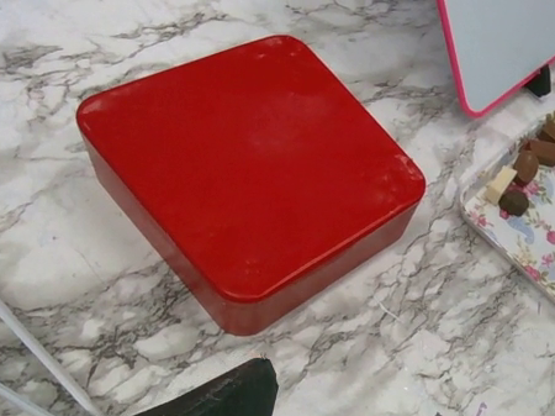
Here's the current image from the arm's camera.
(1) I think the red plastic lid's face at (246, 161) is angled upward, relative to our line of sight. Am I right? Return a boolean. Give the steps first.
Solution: Normal (right, down, forward): [0.08, -0.53, -0.84]
Result: true
